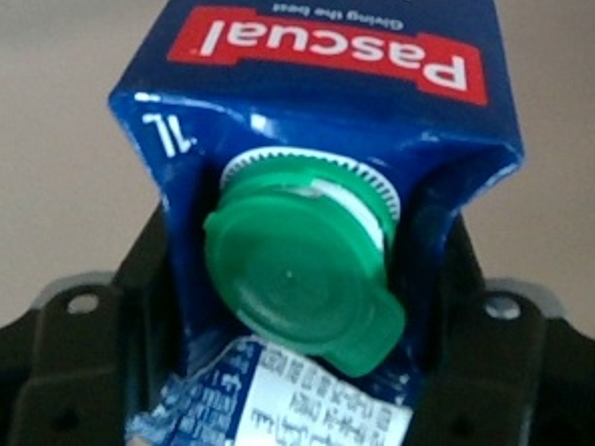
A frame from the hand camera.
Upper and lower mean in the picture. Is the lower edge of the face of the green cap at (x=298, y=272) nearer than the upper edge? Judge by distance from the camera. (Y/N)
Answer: N
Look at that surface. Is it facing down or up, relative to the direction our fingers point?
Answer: Down.
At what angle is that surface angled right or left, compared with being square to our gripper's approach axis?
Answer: 13 degrees left.
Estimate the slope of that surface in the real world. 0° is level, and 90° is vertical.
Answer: 13 degrees.
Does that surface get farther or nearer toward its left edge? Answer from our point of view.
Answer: Farther.
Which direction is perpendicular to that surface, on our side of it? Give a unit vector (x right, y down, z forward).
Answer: (-0.28, 0.59, -0.76)
